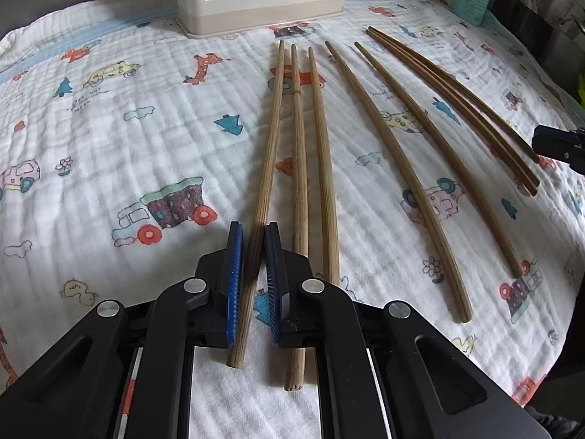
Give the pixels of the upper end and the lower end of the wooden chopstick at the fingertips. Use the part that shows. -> (284, 41) and (235, 367)
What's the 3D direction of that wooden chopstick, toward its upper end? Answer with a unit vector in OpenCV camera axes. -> x=0.07, y=-0.90, z=0.43
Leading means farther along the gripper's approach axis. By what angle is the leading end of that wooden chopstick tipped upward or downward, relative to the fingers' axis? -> Up by 38 deg
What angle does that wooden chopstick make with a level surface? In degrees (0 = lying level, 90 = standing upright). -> 0 deg
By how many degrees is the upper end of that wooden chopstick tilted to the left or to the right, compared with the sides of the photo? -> Right by 9 deg
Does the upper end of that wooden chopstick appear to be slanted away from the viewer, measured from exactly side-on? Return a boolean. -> True
